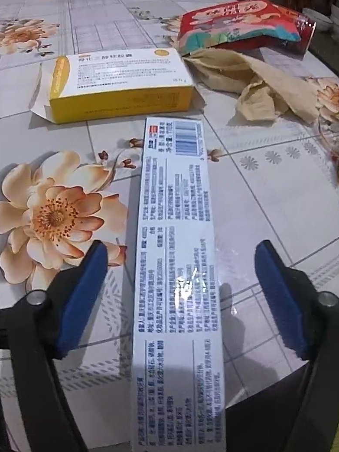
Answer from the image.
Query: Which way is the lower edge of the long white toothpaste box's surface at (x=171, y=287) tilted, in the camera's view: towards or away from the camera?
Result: Towards
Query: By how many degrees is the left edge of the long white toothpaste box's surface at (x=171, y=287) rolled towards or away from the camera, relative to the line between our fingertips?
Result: Towards by 7°
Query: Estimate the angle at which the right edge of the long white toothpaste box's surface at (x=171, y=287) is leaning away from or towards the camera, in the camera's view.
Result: Away by 6°
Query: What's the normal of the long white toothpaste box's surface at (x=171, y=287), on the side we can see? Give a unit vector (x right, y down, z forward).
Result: x=0.11, y=-0.43, z=-0.90
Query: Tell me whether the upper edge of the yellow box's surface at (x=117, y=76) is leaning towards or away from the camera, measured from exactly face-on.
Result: Away
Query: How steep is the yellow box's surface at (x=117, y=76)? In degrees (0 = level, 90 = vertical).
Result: 2°
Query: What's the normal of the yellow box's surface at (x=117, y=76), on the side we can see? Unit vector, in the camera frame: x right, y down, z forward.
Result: x=0.10, y=-0.40, z=-0.91
